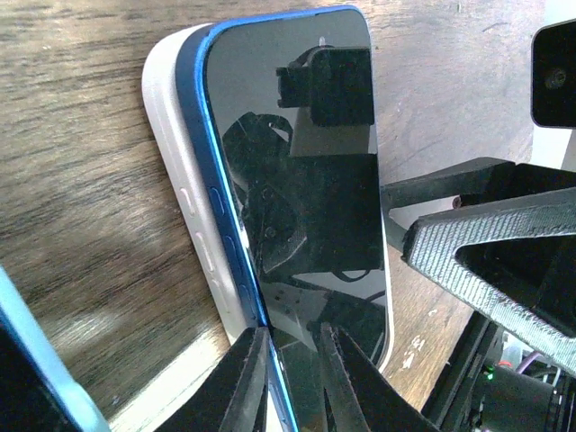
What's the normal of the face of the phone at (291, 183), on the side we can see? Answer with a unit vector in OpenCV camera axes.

[0.71, 0.09, -0.69]

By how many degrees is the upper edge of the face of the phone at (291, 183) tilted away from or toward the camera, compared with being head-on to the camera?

2° toward

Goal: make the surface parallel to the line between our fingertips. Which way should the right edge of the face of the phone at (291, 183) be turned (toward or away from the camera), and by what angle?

turn it 46° toward the camera

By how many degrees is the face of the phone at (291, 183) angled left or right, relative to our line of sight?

46° right

